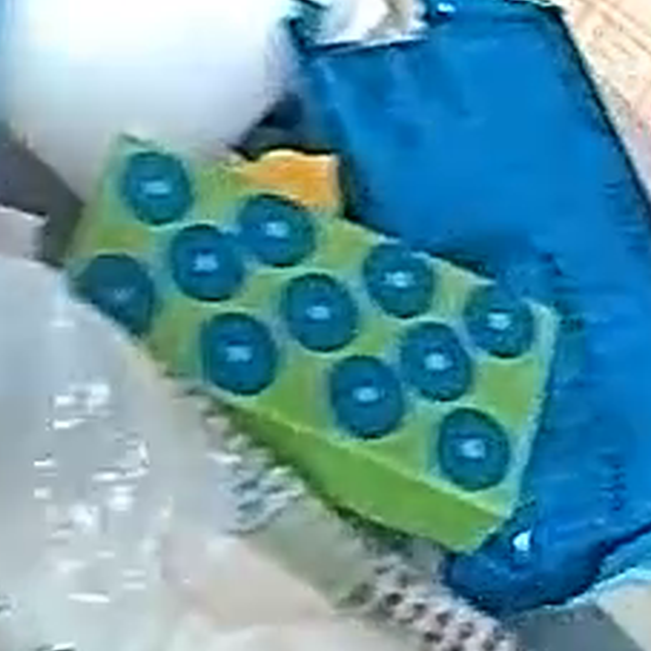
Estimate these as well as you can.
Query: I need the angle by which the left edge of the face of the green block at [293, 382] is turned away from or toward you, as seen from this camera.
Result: 14 deg toward.
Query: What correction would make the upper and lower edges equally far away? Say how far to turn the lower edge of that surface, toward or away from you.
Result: Turn it 27 deg away from me.
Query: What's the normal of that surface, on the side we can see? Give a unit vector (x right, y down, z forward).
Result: [0.23, -0.47, -0.85]
